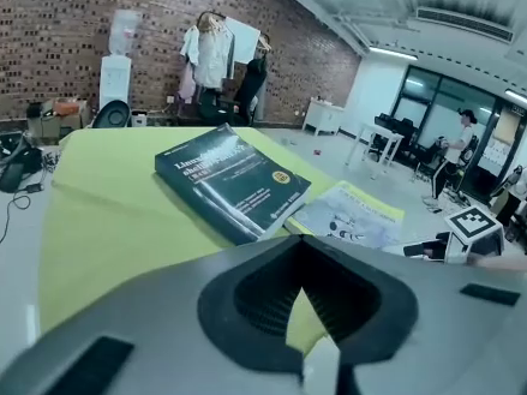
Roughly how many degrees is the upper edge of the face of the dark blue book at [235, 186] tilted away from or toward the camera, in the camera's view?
45 deg away from the camera

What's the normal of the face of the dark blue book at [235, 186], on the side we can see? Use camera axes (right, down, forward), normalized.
(0.18, -0.66, -0.73)

